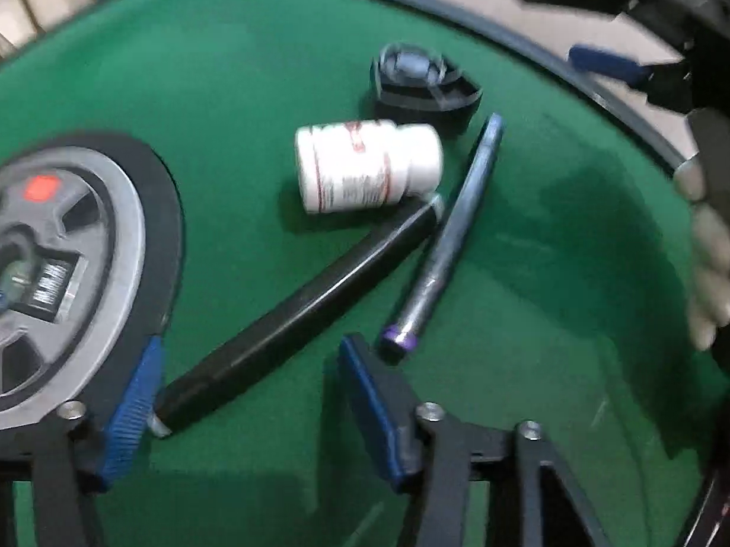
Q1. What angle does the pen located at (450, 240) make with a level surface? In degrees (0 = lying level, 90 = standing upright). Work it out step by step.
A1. Ends: lower (388, 359); upper (497, 114)
Axis, upper to lower (right, down, forward): [-0.48, 0.76, -0.44]
Up: [0.12, -0.45, -0.88]
Result: 1°

